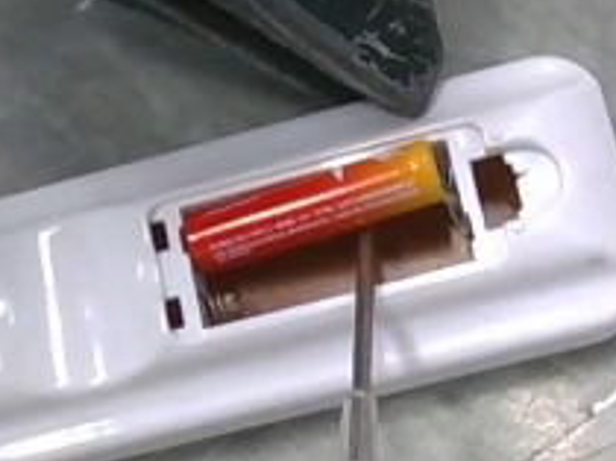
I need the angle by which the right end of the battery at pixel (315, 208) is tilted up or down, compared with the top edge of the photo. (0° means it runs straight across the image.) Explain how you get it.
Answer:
Ends: right (447, 168); left (184, 248)
Result: up by 17 degrees
